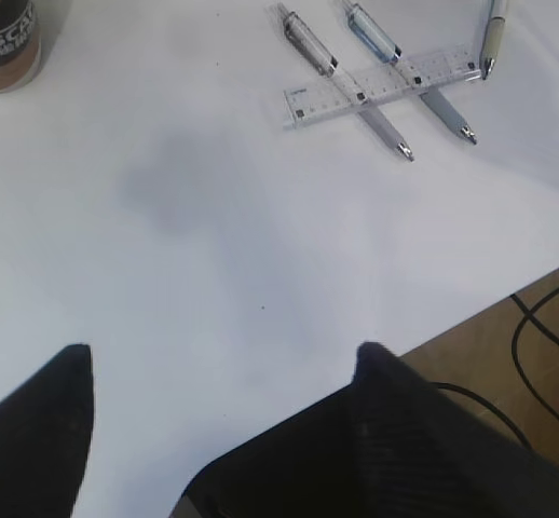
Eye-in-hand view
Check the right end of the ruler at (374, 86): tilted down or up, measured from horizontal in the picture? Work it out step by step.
Ends: right (478, 57); left (282, 112)
Result: Up.

